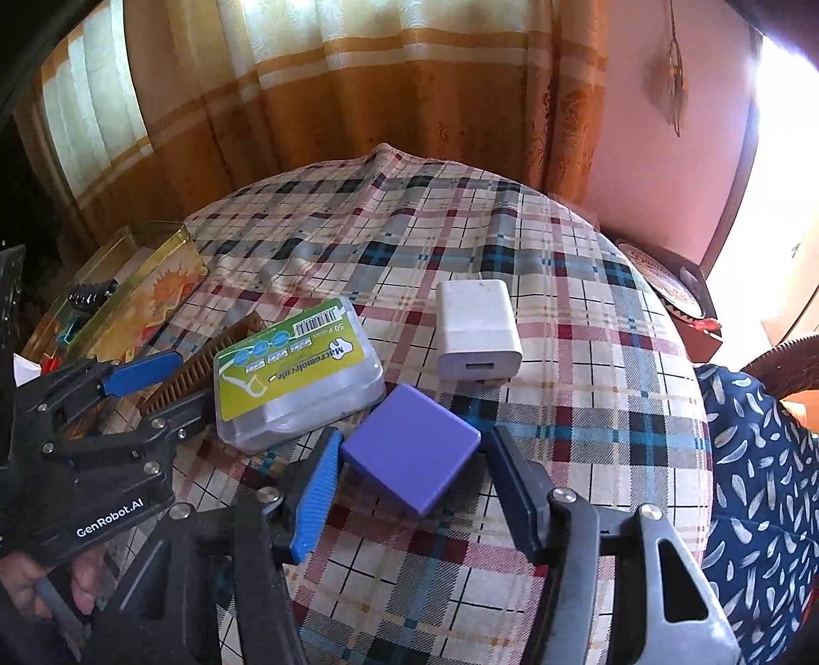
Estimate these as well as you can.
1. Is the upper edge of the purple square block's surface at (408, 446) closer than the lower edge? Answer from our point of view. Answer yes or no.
no
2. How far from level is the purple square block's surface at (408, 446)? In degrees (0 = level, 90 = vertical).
5°
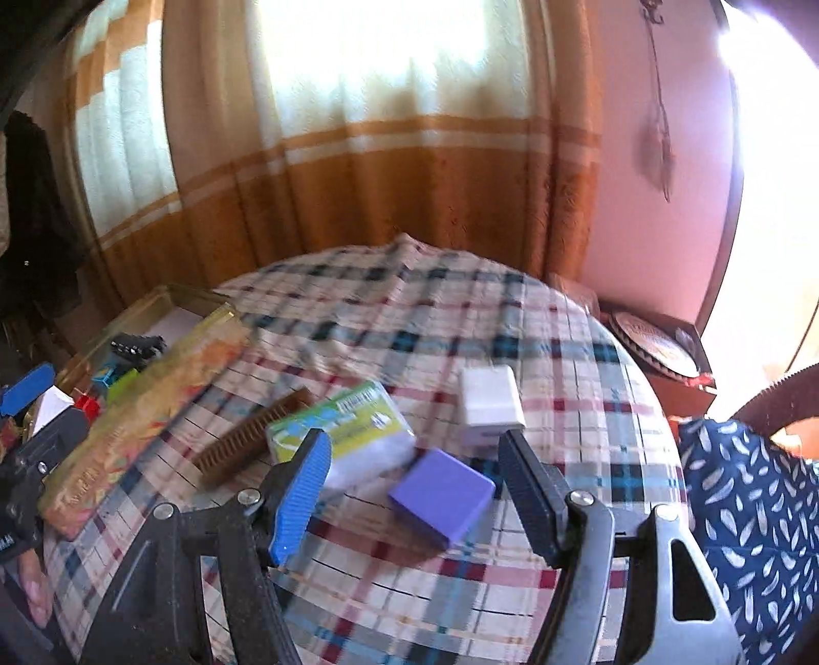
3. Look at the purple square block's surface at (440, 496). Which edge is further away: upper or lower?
upper
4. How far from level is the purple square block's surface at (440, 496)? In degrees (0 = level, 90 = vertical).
3°
